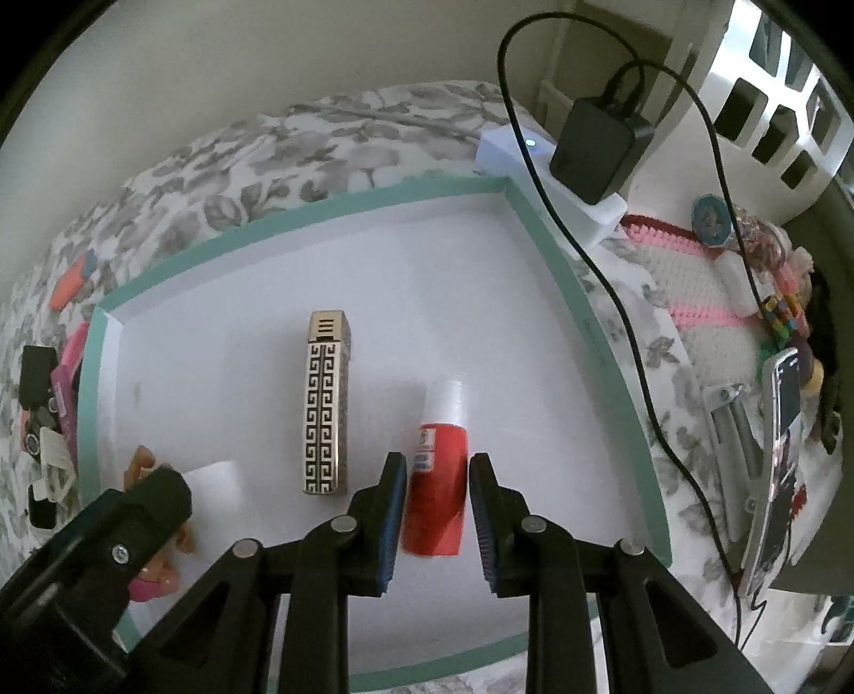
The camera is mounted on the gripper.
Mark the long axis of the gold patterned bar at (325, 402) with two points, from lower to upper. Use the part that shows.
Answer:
(324, 495) and (332, 309)
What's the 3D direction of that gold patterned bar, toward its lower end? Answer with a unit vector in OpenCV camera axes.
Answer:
x=0.04, y=0.92, z=-0.40
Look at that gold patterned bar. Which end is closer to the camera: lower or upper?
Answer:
The lower end.
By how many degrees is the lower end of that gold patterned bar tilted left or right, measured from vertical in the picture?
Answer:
3° left.
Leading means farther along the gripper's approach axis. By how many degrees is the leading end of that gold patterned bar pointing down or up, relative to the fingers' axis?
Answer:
57° up.
